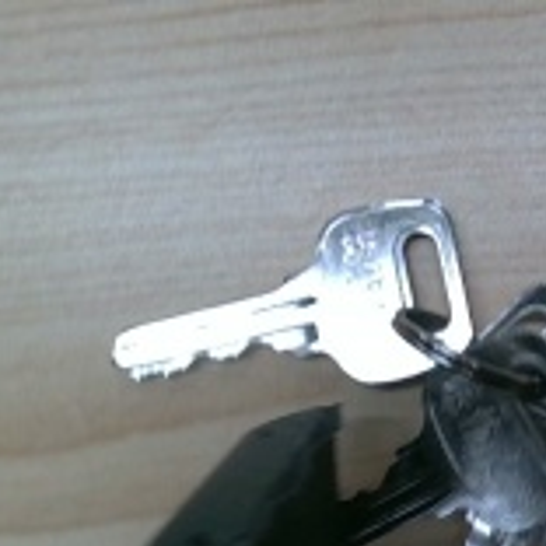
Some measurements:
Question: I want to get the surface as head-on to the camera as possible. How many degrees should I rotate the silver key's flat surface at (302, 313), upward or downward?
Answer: Turn it down by 5 degrees

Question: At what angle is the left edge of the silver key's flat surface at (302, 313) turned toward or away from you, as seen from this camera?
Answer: Away by 21 degrees

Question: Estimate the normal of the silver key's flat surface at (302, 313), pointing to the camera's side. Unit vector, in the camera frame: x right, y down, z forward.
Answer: [-0.39, -0.13, -0.91]

